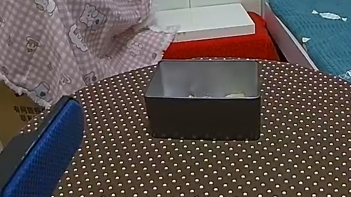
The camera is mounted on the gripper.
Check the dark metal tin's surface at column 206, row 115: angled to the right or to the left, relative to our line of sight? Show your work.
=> Normal (right, down, forward): [-0.20, 0.58, -0.79]
Result: Left.
